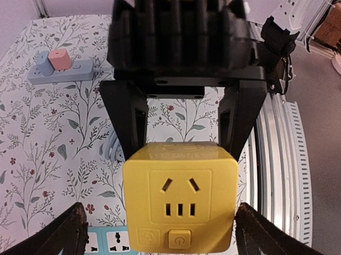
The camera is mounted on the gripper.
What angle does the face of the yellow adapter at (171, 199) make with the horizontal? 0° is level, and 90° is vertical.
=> 30°
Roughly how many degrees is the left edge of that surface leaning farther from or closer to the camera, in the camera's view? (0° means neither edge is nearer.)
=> 5° farther
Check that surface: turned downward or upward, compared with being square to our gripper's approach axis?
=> up
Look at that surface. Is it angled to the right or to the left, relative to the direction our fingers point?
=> left
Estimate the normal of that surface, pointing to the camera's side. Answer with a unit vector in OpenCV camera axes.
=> [-0.08, 0.06, -0.99]
